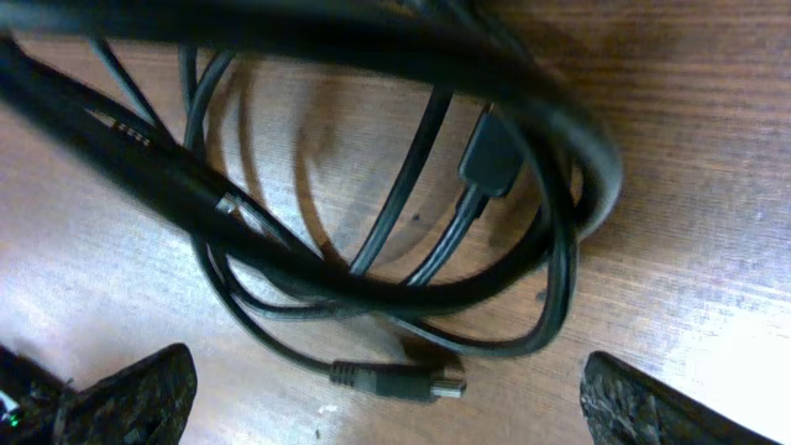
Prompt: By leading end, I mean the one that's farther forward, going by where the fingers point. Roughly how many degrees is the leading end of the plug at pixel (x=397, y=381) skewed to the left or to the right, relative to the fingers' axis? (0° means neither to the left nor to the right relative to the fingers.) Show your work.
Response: Ends: left (x=329, y=372); right (x=465, y=389)
Axis, right to left (right, down, forward): x=-0.92, y=0.05, z=0.40
Fingers: x=0.00, y=-0.42, z=0.91
Result: 70° to the left

